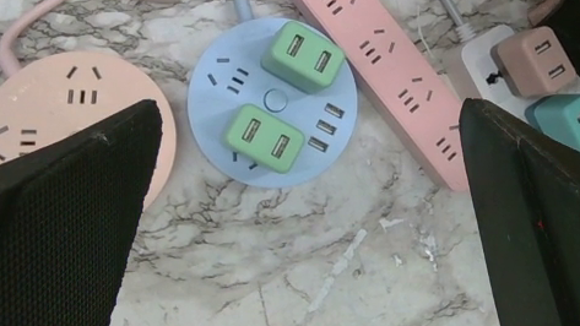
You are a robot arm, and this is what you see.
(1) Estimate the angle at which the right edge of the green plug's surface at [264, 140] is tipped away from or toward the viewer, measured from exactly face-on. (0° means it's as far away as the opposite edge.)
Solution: away by 8 degrees
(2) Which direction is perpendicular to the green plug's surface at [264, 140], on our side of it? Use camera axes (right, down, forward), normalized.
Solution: [0.19, 0.04, -0.98]
